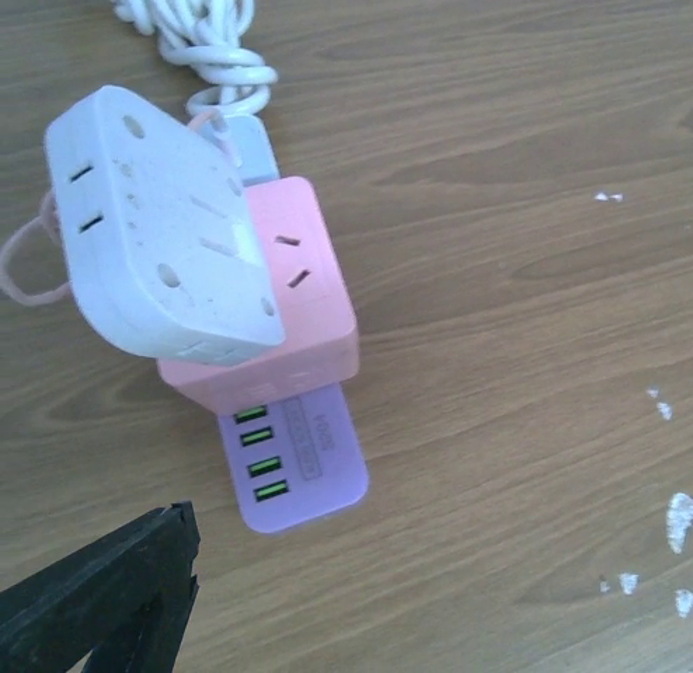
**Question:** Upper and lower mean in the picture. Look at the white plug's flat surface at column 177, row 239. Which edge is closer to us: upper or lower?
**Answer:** lower

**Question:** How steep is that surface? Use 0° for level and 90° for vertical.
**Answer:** 62 degrees

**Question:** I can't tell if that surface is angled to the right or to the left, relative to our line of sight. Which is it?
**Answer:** right

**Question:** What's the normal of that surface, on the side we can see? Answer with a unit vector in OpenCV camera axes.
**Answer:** (0.84, -0.40, -0.38)

